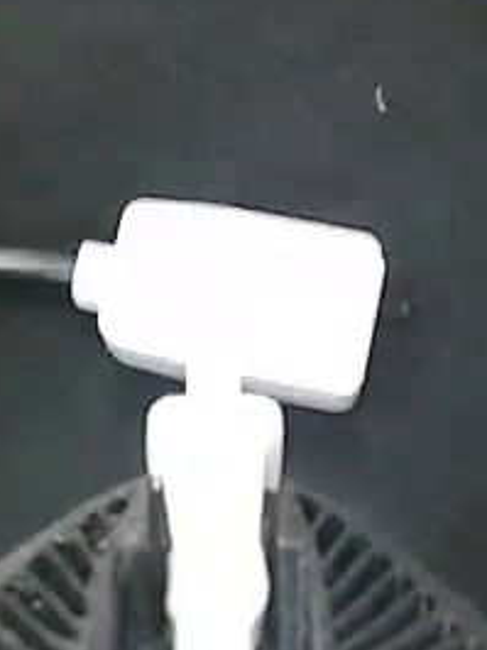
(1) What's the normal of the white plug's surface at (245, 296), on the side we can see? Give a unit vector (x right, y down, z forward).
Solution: [-0.08, -0.13, -0.99]
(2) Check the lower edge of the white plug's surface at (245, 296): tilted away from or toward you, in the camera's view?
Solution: toward me
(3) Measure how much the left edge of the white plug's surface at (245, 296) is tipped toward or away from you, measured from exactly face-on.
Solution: away from me by 5 deg
